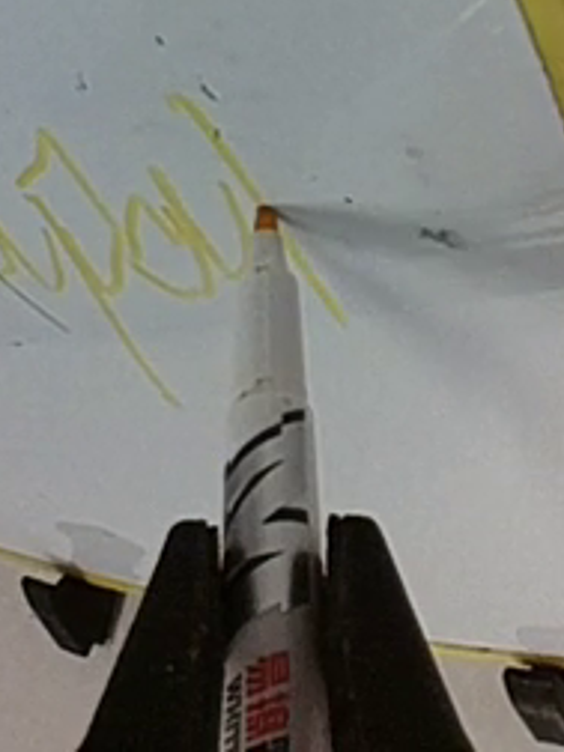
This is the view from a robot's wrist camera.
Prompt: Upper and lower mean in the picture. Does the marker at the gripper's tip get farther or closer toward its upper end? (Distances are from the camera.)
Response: farther

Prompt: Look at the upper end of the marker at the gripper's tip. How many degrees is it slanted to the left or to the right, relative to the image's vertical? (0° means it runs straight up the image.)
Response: left by 1°

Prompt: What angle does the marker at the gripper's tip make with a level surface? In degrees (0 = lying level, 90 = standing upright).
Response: 24°

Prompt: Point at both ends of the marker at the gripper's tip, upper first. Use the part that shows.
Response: (267,207) and (276,751)

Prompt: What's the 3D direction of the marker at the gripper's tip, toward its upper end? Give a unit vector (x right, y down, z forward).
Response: x=-0.02, y=-0.65, z=0.76

